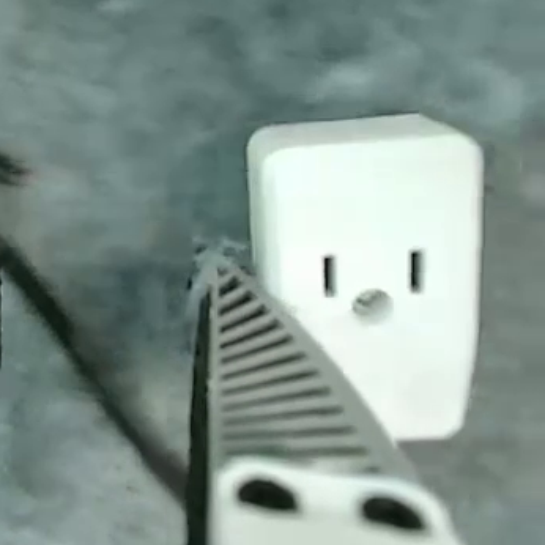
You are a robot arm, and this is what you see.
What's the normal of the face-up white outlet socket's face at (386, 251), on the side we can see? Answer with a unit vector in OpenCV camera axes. x=0.16, y=0.35, z=-0.92
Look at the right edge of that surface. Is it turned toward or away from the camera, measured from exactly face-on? Away.
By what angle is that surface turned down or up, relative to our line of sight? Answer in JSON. {"direction": "down", "degrees": 19}
